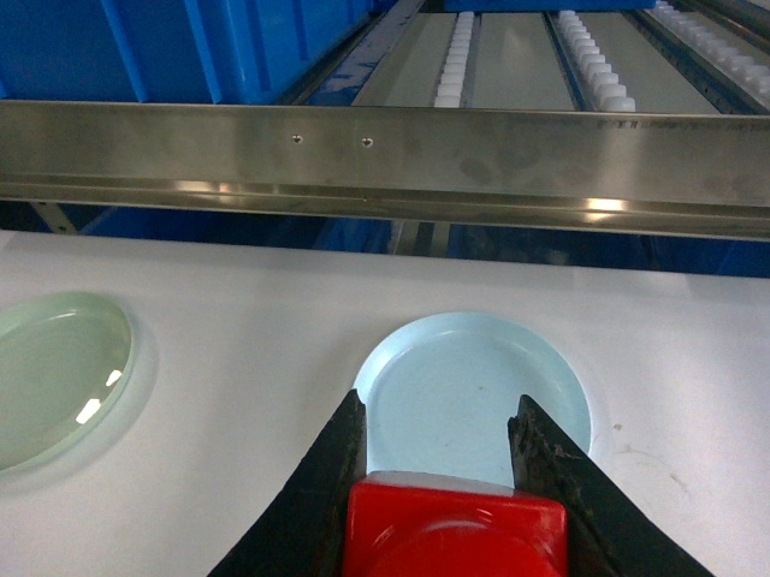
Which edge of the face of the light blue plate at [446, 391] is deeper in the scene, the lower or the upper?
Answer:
upper
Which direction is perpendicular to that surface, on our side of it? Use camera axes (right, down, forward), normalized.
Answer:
(-0.05, -0.67, -0.74)
